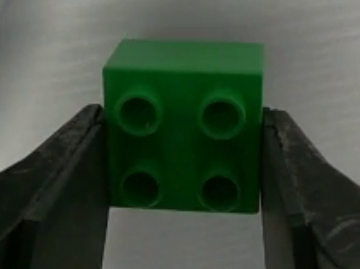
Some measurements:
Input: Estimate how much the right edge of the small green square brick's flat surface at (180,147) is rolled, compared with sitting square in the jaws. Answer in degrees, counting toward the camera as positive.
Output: 4
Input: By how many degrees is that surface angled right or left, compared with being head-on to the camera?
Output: Left by 8 deg.
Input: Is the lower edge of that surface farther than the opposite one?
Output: Yes.
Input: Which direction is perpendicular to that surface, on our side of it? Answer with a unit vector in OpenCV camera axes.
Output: x=-0.12, y=0.50, z=-0.86
